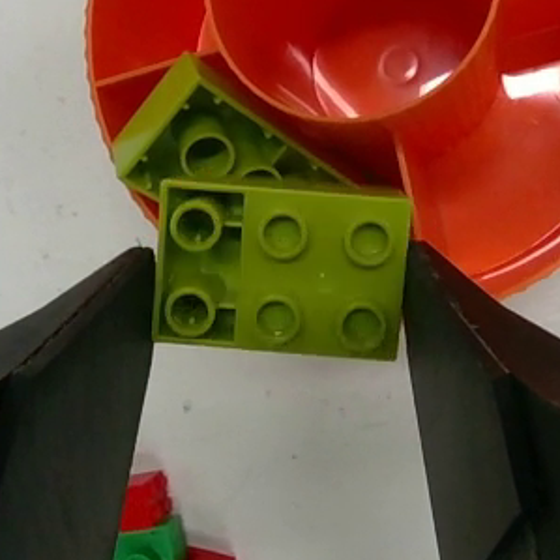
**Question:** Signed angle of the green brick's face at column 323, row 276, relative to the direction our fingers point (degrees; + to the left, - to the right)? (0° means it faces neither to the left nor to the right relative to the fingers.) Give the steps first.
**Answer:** Normal (right, down, forward): (0.00, 0.35, -0.94)
Fingers: (0.01, -0.86, 0.52)
Result: -3

